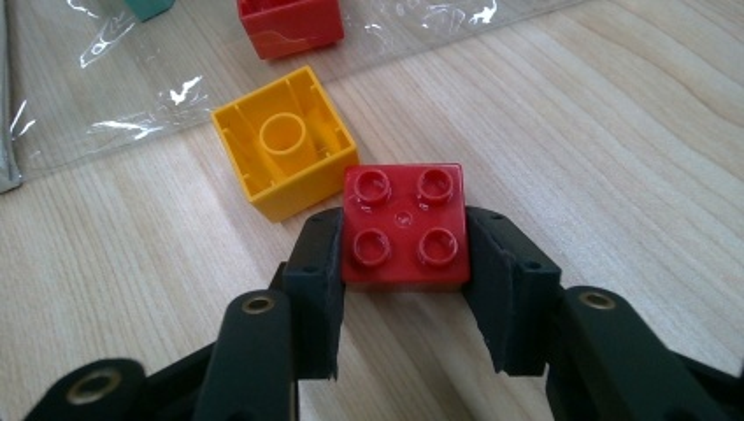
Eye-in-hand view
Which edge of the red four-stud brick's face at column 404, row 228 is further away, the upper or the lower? The upper edge.
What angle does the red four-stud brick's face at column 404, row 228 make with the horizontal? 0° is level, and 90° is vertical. 4 deg.
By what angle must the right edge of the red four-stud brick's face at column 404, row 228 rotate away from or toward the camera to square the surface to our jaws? Turn it away from the camera by 2 deg.
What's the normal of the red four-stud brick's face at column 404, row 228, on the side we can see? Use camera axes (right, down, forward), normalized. [-0.03, -0.27, -0.96]
